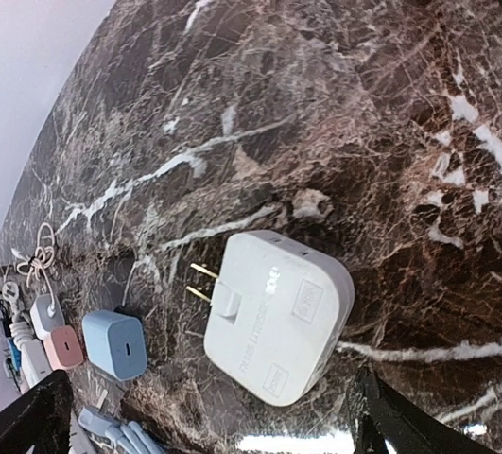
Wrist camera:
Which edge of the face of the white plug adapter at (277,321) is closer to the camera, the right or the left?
the right edge
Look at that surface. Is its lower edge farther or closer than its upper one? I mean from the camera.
farther
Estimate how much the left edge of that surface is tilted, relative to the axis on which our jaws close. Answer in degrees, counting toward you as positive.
-43
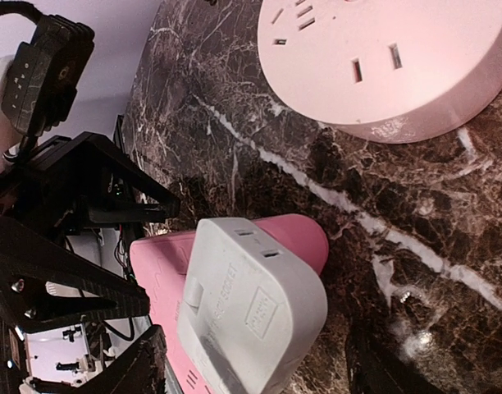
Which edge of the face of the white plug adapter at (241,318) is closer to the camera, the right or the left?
the right edge
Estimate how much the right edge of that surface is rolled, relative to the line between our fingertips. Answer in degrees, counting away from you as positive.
-47
